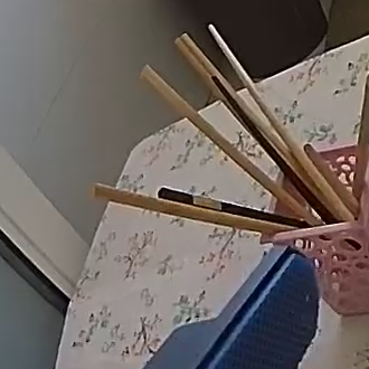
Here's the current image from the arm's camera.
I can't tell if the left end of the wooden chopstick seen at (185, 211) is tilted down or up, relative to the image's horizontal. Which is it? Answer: up
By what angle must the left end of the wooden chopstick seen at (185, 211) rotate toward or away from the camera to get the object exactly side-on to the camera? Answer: turn it away from the camera by 25 degrees
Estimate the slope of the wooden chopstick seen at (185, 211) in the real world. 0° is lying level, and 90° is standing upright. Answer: 56 degrees
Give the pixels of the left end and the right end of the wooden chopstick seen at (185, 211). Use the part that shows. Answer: (91, 190) and (279, 229)
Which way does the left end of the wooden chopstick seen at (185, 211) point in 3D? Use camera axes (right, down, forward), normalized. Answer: (-0.89, -0.18, -0.41)
